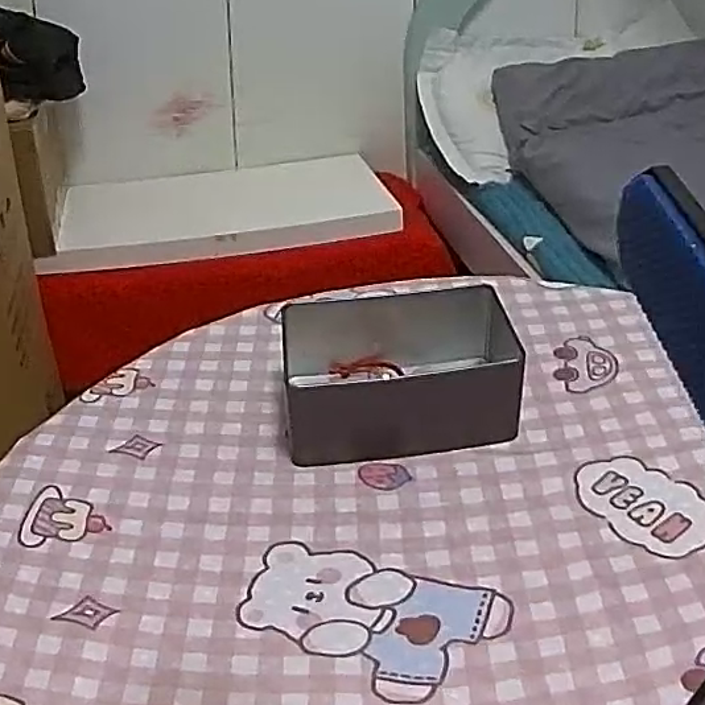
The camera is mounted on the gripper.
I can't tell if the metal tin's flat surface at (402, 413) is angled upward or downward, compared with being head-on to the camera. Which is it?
down
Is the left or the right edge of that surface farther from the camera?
right
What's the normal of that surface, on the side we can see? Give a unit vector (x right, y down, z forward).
x=0.12, y=0.57, z=-0.81
